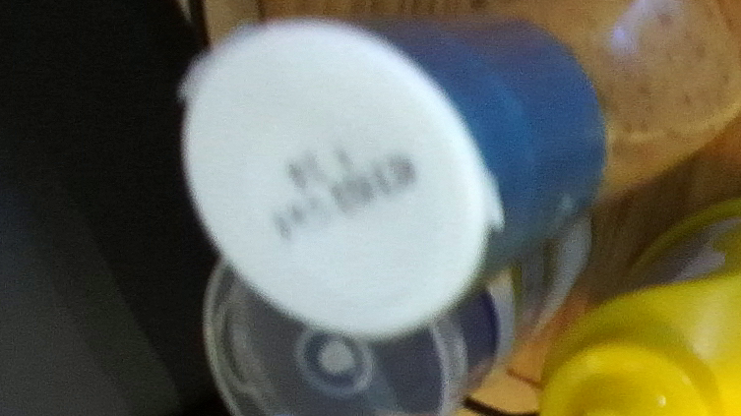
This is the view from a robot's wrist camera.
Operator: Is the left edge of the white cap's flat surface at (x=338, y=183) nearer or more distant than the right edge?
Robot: more distant
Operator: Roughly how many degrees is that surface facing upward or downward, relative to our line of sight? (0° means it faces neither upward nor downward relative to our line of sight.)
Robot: down by 12 degrees
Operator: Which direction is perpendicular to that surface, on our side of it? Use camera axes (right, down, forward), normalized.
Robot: x=-0.44, y=0.19, z=-0.88
